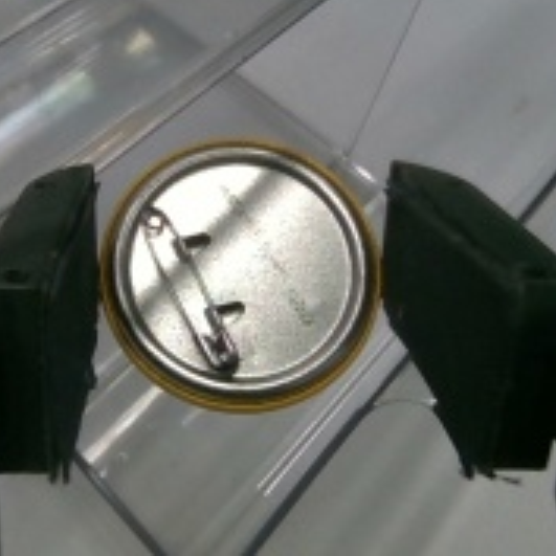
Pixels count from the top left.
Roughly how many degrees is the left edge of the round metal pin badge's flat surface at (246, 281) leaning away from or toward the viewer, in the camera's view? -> toward by 7 degrees
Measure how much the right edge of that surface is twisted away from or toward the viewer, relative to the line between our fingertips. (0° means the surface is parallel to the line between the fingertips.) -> away by 1 degree
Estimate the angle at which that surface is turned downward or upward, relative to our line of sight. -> up by 13 degrees
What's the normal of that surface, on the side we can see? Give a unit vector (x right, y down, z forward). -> (0.16, -0.23, -0.96)
